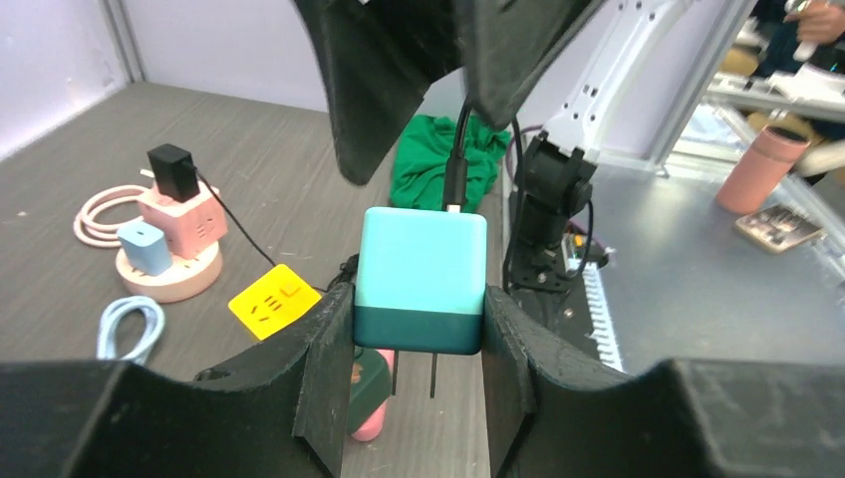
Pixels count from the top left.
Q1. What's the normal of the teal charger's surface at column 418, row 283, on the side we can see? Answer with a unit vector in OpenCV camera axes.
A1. [-0.01, -0.13, -0.99]

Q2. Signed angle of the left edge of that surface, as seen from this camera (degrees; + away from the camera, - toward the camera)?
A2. 1

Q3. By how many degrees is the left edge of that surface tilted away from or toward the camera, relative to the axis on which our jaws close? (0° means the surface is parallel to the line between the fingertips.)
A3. 0 degrees

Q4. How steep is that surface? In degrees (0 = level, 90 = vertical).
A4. 42 degrees

